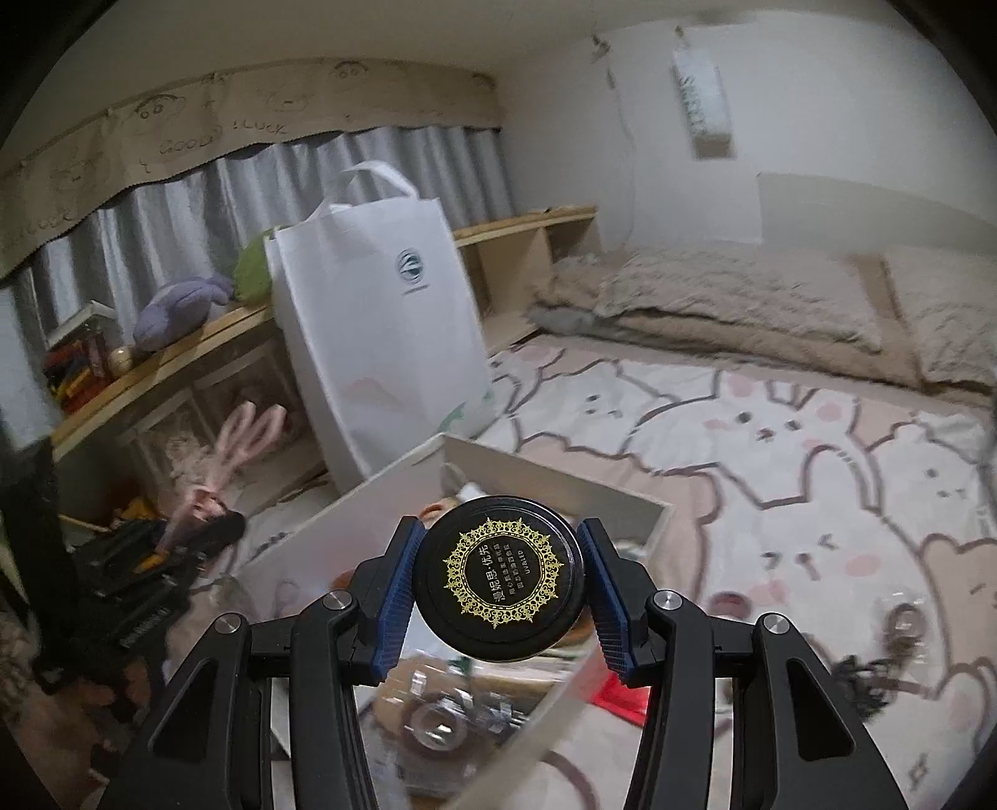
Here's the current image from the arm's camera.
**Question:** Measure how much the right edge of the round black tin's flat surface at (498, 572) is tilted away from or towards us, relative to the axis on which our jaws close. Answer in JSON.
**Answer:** {"direction": "towards", "degrees": 2}

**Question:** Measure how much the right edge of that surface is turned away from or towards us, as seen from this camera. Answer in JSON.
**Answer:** {"direction": "towards", "degrees": 2}

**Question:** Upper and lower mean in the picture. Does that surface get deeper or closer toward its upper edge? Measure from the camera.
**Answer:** deeper

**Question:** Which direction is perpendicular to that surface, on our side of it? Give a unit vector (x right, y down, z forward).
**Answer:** (-0.03, -0.62, -0.78)

